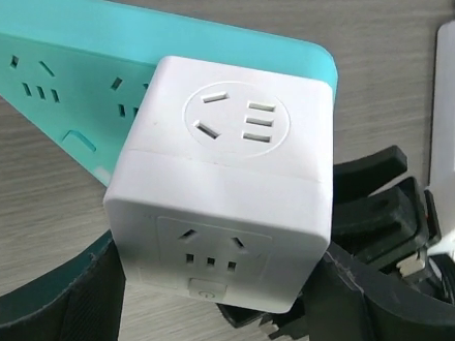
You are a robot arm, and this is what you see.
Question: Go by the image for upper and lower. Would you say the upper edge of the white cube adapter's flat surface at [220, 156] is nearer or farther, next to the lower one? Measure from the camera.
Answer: farther

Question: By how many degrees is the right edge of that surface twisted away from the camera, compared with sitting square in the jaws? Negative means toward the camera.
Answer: 3

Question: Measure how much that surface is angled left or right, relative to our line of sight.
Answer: 3 deg right

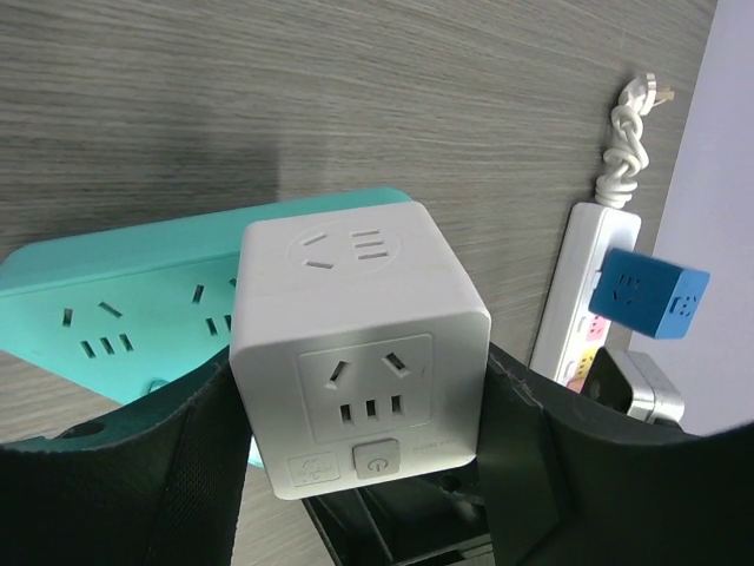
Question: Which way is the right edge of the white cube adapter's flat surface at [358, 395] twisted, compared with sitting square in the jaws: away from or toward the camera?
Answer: away from the camera

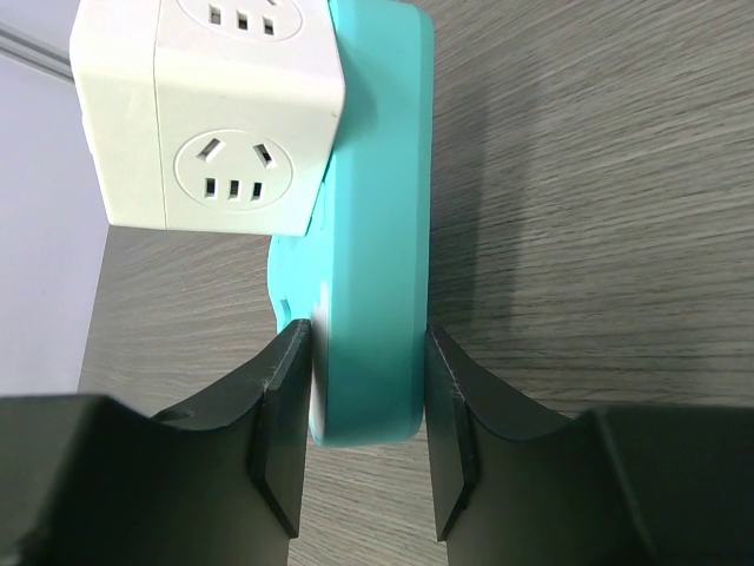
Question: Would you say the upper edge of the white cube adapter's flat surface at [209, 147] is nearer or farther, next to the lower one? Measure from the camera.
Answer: nearer

